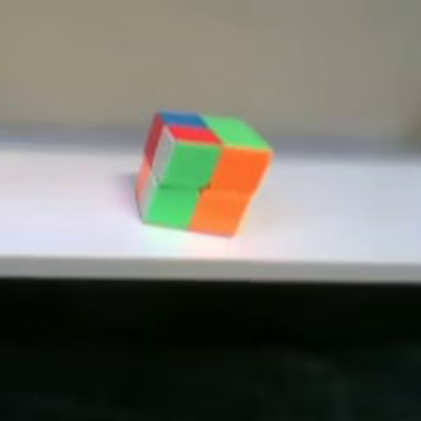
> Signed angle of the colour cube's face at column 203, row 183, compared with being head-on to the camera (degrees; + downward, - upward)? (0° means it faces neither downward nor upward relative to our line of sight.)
26
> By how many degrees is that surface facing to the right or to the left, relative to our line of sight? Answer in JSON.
{"direction": "right", "degrees": 14}
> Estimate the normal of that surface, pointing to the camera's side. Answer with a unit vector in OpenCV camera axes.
x=0.22, y=0.47, z=-0.85
